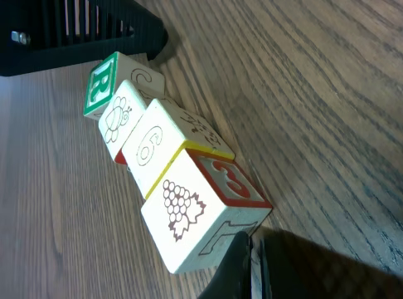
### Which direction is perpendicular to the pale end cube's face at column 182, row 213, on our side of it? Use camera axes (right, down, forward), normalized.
x=-0.69, y=-0.22, z=-0.68

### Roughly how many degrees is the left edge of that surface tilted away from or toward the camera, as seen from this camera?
48° away from the camera.

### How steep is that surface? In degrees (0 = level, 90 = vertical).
1°.

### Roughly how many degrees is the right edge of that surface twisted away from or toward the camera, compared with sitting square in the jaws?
31° toward the camera.

